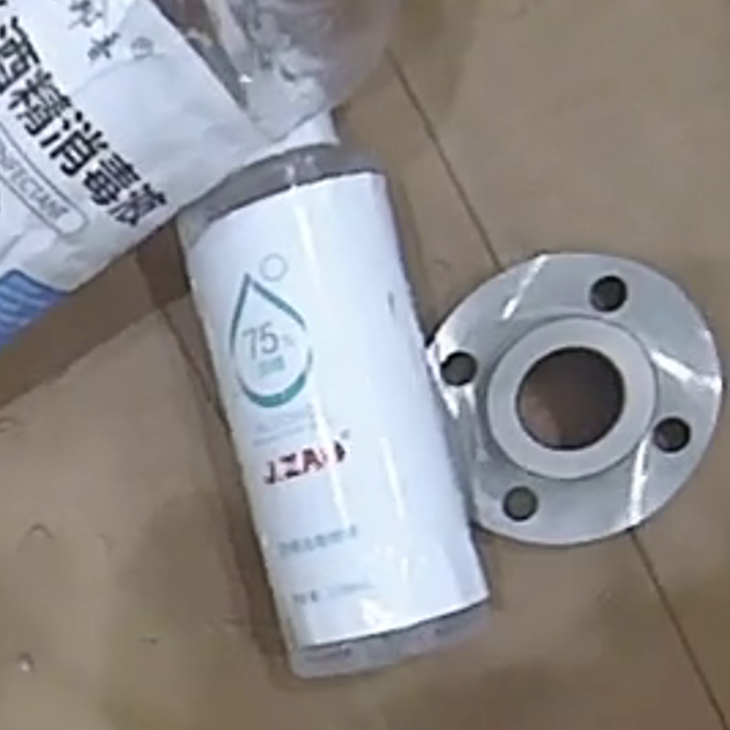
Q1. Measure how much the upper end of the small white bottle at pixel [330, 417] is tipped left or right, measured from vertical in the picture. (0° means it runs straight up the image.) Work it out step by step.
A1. Ends: upper [267, 154]; lower [387, 667]
Result: 13 degrees left

